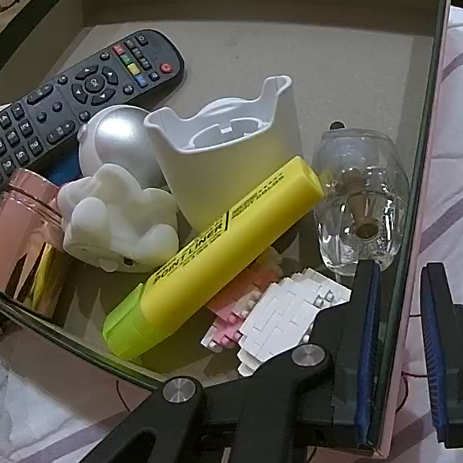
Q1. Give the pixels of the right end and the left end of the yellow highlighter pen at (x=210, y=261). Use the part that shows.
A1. (x=314, y=172) and (x=111, y=351)

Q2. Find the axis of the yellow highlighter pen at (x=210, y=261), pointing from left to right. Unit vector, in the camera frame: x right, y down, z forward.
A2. (0.72, -0.61, -0.33)

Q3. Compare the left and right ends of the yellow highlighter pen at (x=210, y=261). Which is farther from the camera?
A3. The left end.

